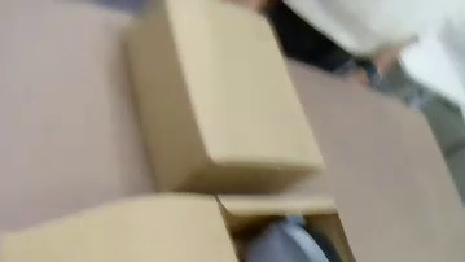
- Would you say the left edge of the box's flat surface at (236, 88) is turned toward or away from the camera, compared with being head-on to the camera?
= Toward the camera
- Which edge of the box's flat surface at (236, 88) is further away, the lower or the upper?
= The upper edge
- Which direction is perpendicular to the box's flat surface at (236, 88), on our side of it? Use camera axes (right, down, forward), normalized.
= (0.61, -0.52, -0.60)
